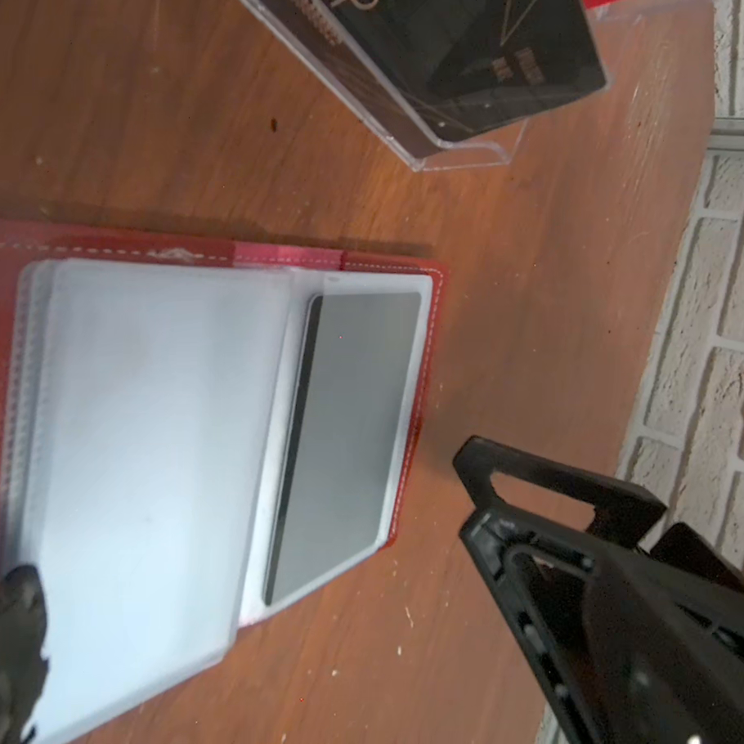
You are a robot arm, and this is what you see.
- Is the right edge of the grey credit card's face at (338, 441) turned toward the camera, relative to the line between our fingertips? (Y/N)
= N
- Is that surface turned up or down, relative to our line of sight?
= down
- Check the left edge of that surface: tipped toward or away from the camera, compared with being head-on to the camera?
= toward
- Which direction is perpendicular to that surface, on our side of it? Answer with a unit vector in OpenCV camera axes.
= x=0.79, y=0.31, z=-0.53
